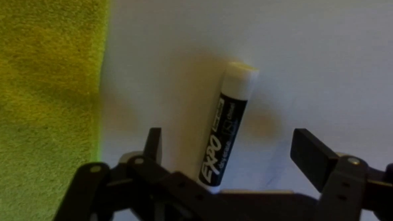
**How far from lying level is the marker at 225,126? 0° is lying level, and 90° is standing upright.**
3 degrees

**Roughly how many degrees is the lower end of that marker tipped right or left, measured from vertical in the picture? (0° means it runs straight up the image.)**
16 degrees left

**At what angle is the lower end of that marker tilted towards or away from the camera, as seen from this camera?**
23 degrees away

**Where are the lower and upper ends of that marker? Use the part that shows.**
207,190 and 243,63

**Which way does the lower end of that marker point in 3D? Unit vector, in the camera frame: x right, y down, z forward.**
[-0.22, 0.92, 0.33]

